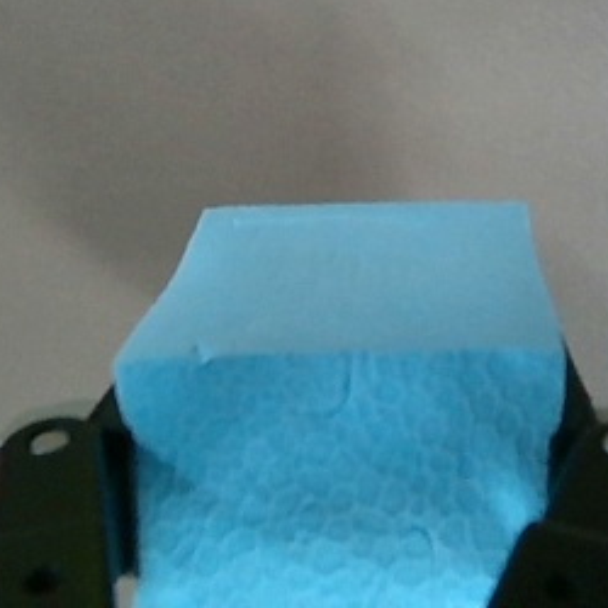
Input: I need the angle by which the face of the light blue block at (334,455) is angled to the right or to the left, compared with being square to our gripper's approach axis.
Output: 0 deg
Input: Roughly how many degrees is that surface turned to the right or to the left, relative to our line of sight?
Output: left by 5 deg
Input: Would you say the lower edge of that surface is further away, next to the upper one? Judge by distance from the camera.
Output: yep
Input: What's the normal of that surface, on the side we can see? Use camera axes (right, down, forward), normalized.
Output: (-0.11, 0.35, -0.93)
